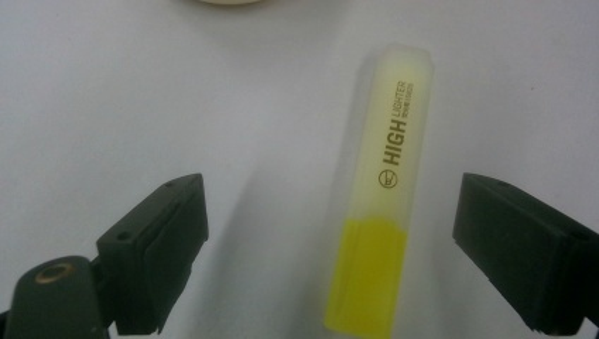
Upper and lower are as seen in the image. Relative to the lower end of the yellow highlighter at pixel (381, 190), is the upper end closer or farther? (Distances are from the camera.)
Farther.

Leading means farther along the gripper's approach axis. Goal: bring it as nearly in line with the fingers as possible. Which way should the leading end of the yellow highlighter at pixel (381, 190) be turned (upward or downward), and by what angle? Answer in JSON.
{"turn": "down", "degrees": 58}

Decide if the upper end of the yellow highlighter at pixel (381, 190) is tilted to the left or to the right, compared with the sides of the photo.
Right.

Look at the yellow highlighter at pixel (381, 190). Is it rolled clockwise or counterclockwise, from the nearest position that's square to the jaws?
CW.

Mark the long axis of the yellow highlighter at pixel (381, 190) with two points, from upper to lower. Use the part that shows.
(405, 46) and (356, 336)

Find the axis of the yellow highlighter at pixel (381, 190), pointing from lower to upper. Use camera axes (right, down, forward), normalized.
[0.23, -0.94, 0.24]

